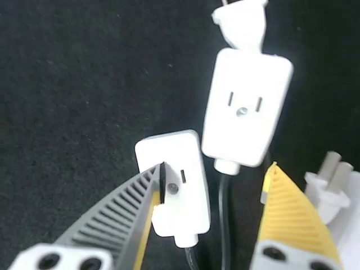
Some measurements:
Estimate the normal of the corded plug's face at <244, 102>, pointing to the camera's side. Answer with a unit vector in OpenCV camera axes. (-0.11, 0.39, -0.91)
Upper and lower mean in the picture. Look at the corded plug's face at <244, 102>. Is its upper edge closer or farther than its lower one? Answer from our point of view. Closer.
